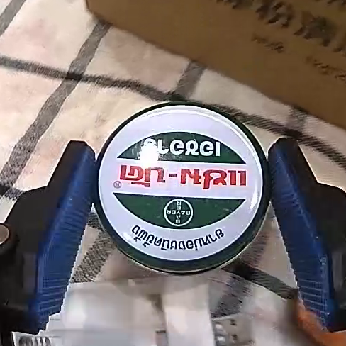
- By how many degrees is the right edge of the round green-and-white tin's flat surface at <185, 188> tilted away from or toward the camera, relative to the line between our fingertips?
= Toward by 2 degrees.
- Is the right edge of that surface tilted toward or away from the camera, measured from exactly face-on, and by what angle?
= Toward by 2 degrees.
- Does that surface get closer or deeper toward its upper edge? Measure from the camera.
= Deeper.
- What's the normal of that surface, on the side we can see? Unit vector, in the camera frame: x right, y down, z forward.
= [-0.05, -0.28, -0.96]
